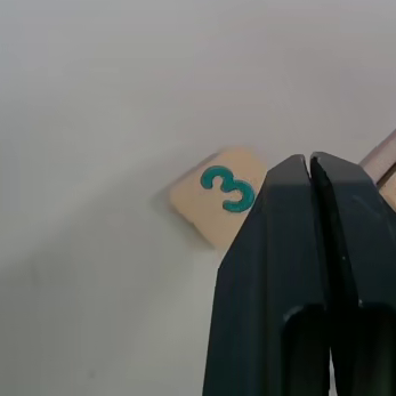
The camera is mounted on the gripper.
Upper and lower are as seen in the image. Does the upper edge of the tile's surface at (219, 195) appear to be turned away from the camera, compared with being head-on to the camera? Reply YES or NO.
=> YES
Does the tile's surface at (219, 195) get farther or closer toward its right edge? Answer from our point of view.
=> Farther.
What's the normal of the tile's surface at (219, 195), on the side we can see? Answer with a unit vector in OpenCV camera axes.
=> (0.11, -0.50, -0.86)
